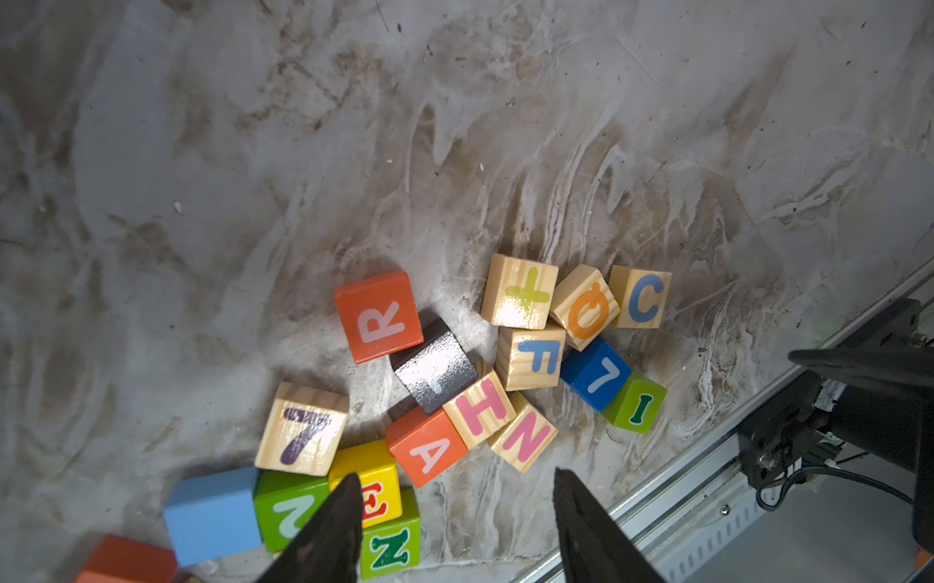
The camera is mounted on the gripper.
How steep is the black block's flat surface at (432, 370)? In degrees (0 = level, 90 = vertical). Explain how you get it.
Normal (right, down, forward): x=0.32, y=0.21, z=-0.92
Up: x=0.32, y=0.23, z=-0.92
Result: 1°
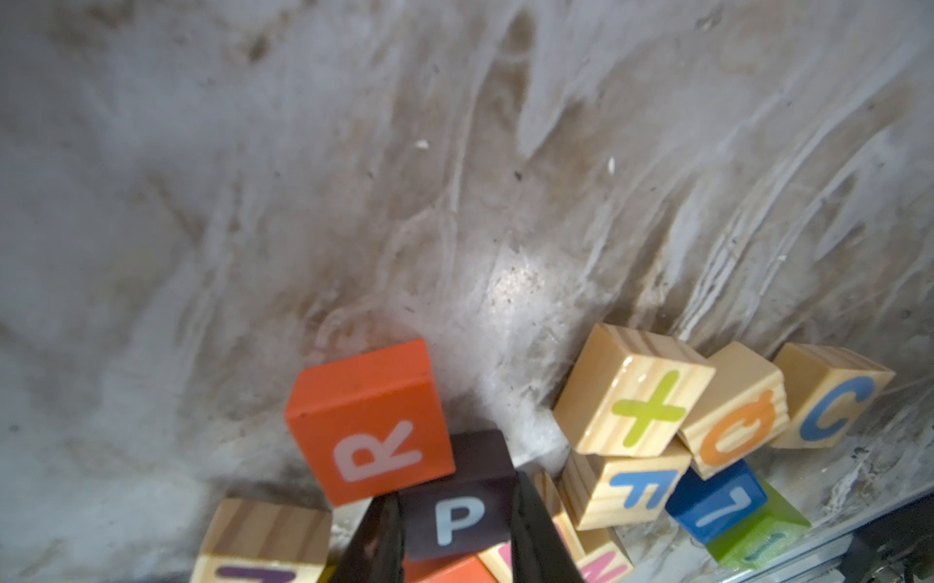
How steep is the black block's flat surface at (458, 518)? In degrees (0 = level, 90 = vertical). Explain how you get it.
Normal (right, down, forward): x=0.17, y=0.36, z=-0.92
Up: x=0.20, y=0.42, z=-0.88
Result: 4°
